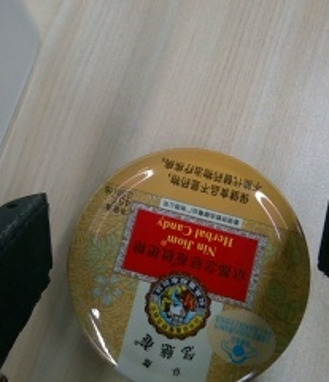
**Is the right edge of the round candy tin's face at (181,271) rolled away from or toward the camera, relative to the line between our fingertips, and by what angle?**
Toward by 1°

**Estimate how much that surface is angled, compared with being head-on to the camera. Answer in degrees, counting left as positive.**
-3

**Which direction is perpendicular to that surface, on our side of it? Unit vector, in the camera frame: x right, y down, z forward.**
(0.01, -0.16, -0.99)

